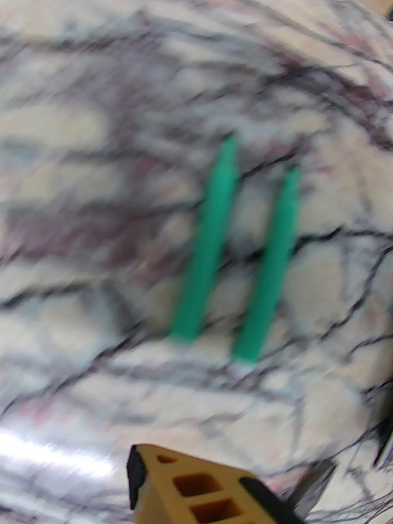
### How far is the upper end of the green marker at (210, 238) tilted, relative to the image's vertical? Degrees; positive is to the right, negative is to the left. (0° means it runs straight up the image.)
14

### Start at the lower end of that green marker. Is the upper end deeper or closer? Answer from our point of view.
deeper

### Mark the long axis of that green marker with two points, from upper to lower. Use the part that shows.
(230, 135) and (180, 340)

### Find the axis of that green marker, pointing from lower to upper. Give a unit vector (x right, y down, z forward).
x=0.27, y=-0.95, z=0.16

